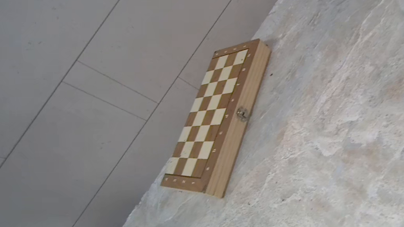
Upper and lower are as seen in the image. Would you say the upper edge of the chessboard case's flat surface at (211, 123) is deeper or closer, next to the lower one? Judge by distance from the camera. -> deeper
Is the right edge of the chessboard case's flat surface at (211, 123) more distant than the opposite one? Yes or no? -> no
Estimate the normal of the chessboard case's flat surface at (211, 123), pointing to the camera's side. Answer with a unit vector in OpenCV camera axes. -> x=-0.78, y=-0.45, z=-0.44
